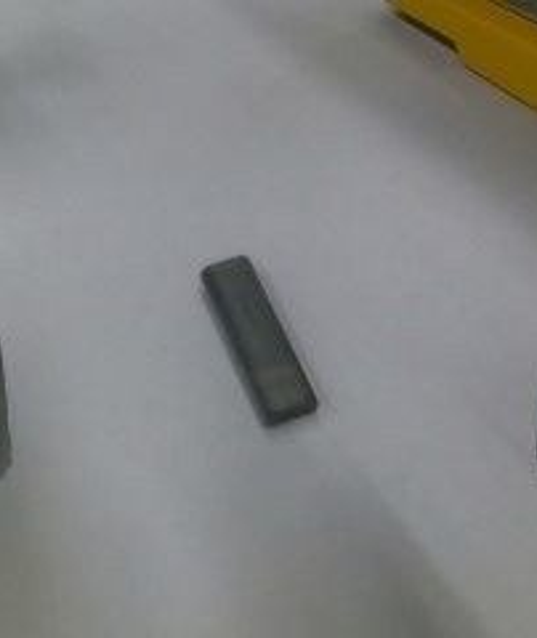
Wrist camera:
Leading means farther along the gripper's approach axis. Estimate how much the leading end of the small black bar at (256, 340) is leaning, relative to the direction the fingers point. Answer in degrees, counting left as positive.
22
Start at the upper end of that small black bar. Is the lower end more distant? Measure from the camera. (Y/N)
N
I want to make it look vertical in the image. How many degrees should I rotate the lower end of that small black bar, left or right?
Turn it 25° left
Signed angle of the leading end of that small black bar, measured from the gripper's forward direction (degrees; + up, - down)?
33
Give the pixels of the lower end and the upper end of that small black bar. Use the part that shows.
(294, 421) and (219, 260)
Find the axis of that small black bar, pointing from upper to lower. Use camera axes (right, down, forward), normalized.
(0.37, 0.74, -0.56)
